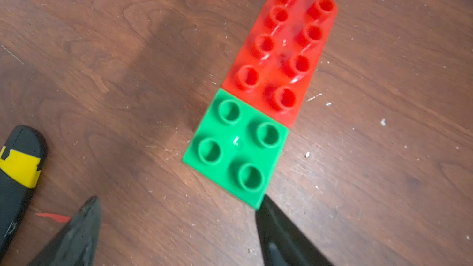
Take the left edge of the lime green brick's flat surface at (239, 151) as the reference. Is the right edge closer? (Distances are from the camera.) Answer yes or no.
no

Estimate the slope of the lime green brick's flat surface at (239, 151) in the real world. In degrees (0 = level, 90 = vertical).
1°

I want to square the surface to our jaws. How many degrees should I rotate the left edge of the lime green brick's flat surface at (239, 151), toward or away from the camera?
0°

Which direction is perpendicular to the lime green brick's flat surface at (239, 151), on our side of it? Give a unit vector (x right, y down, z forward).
[0.23, -0.11, -0.97]

